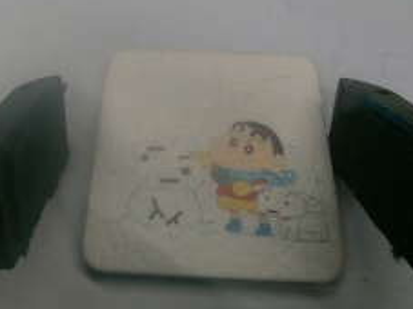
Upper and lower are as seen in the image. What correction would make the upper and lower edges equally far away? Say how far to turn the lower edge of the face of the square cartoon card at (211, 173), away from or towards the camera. Turn it 16° away from the camera.
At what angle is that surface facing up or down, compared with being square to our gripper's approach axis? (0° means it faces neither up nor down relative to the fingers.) 45° up.
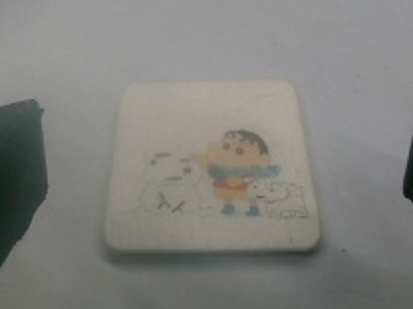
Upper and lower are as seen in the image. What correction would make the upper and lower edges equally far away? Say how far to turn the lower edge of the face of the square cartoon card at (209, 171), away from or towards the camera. Turn it 30° away from the camera.
